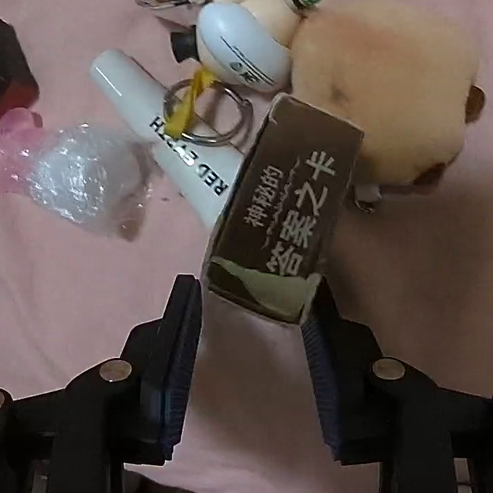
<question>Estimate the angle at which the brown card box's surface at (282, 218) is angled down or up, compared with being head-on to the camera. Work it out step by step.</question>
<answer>Normal (right, down, forward): (0.06, 0.01, -1.00)
Result: 3 deg up.</answer>
